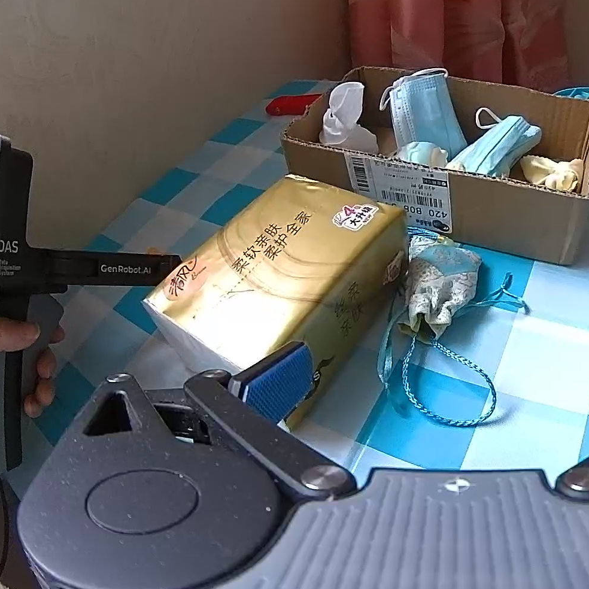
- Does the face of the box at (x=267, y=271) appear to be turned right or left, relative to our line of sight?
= left
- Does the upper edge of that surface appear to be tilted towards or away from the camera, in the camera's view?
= away
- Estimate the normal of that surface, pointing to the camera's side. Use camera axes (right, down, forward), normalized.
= x=-0.23, y=-0.65, z=-0.73
